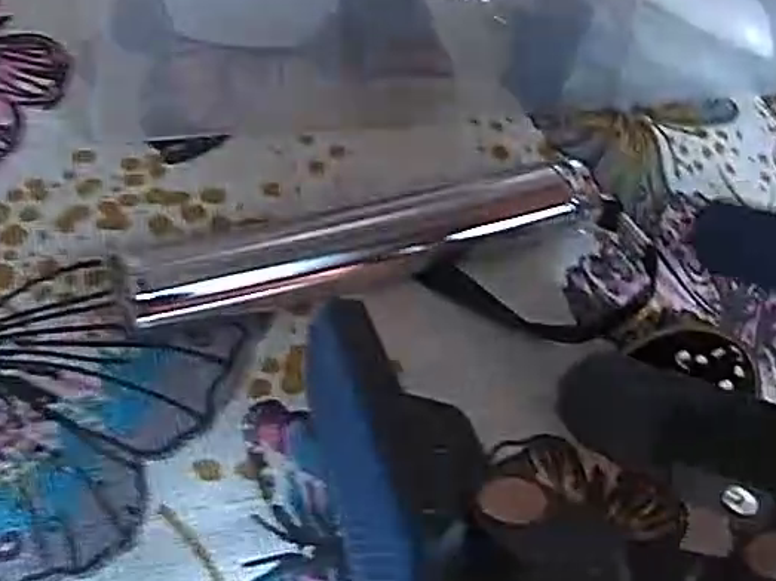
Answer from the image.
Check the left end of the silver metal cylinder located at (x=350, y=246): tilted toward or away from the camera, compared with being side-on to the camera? Toward the camera
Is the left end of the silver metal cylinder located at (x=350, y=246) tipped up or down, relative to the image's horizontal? Down
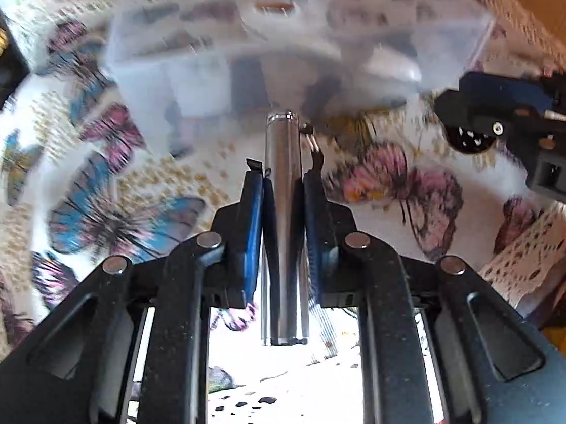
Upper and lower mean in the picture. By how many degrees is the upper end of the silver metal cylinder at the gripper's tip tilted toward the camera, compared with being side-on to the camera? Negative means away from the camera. -34
